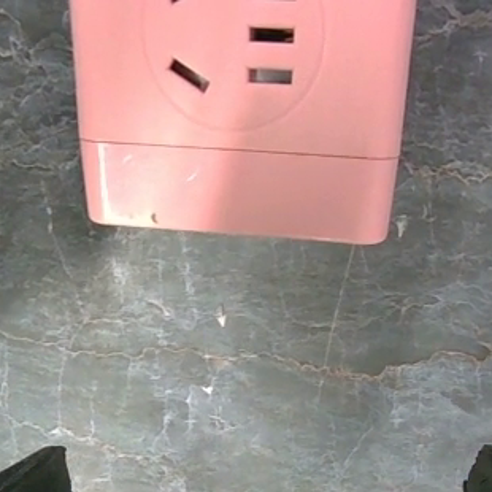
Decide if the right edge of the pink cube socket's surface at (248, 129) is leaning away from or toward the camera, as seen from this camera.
toward

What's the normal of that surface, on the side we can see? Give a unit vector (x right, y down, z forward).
[-0.19, 0.25, -0.95]

